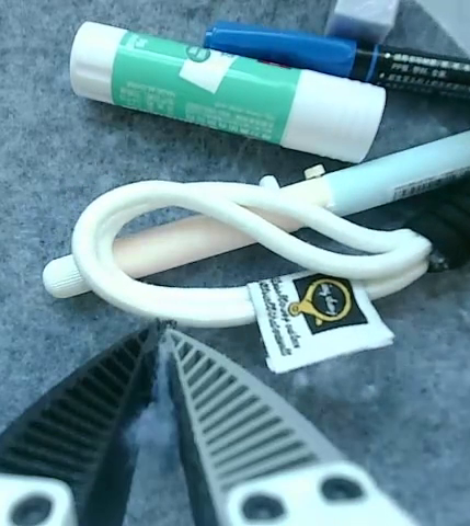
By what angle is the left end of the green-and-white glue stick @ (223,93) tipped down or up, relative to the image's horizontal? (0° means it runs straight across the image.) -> 14° up.
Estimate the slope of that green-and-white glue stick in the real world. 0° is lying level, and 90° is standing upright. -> 1°.
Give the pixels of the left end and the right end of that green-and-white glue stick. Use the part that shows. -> (71,54) and (377,130)
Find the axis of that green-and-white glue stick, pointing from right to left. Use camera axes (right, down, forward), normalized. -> x=-0.96, y=-0.26, z=-0.04
